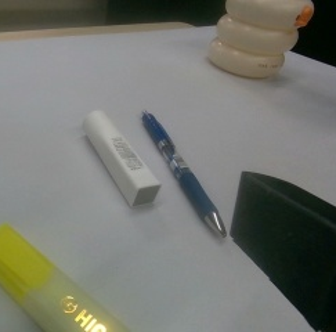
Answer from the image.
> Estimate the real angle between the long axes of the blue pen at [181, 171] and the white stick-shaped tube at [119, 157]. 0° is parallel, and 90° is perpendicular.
13 degrees
